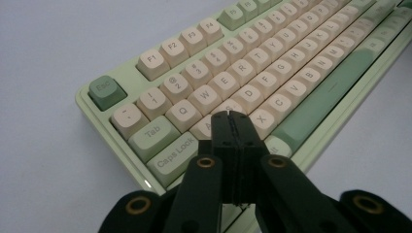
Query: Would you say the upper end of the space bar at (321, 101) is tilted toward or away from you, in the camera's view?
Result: Away
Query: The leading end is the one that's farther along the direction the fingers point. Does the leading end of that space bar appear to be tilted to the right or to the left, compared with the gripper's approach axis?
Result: Right
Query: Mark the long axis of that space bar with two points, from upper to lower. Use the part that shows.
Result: (369, 51) and (281, 143)
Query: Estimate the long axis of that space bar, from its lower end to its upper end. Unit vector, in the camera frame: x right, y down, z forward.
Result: (0.73, -0.58, 0.37)
